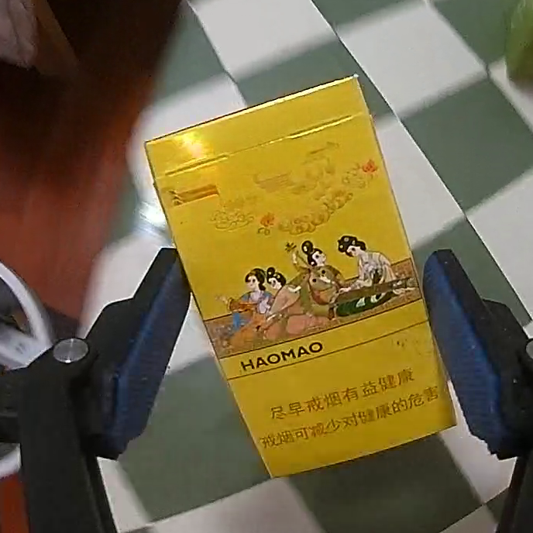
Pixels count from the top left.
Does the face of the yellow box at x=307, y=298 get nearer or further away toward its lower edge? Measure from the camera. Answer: Further away.
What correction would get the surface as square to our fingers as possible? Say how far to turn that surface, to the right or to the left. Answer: Turn it to the left by 1 degree.
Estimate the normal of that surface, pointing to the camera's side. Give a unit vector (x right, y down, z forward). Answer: [-0.06, 0.19, -0.98]
